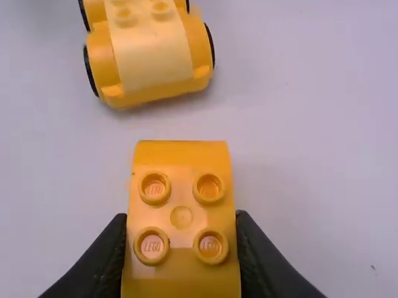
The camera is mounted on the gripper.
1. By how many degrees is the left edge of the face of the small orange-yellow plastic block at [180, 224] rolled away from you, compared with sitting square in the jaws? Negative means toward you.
1
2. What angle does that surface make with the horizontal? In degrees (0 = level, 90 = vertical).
8°
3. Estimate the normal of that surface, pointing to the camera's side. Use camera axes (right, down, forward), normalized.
[0.03, -0.36, -0.93]
